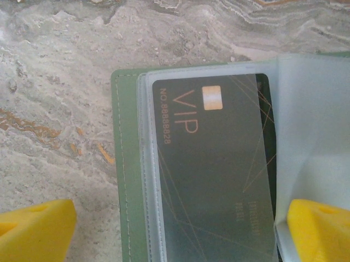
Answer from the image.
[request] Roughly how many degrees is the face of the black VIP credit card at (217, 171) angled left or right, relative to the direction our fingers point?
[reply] 2° left
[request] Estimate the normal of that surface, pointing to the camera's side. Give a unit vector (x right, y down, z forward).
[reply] (-0.06, -0.11, -0.99)
